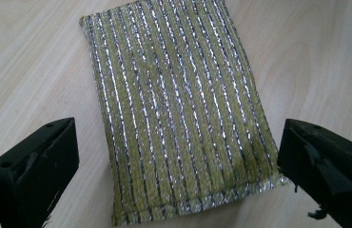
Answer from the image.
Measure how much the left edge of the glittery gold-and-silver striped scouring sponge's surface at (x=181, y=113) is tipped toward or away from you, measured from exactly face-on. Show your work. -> Normal (right, down, forward): (0.04, -0.23, -0.97)
Result: toward me by 4 degrees
